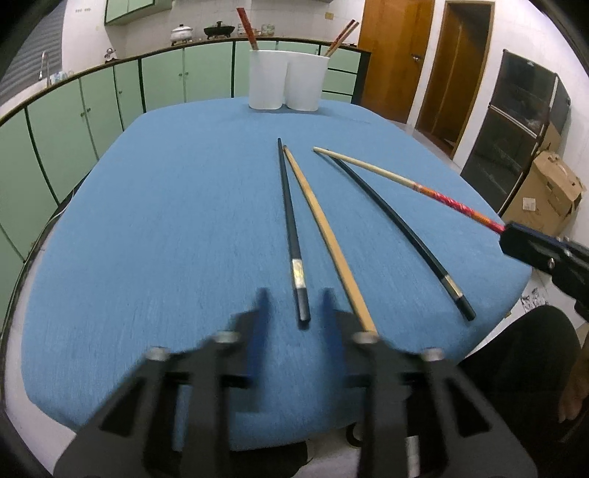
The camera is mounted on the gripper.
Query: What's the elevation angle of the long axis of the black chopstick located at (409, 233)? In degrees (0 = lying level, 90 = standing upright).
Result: 0 degrees.
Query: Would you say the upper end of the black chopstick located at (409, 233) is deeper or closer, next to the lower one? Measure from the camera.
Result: Deeper.
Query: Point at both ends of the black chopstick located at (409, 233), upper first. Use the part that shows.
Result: (333, 156) and (473, 319)
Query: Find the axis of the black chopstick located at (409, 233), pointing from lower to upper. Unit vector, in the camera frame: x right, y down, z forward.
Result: [-0.38, -0.70, 0.60]
